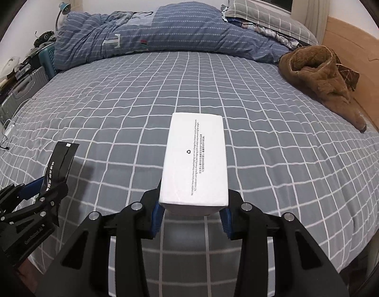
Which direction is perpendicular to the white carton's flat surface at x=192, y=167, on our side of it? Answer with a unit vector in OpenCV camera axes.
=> x=0.01, y=-0.52, z=-0.85
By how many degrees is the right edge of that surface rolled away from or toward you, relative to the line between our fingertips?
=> Away from me by 2 deg.
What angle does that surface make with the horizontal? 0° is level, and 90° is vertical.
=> 9 deg.
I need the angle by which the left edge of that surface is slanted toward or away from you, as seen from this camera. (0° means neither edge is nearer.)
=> Toward me by 2 deg.
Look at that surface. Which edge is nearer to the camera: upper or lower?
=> The lower edge.
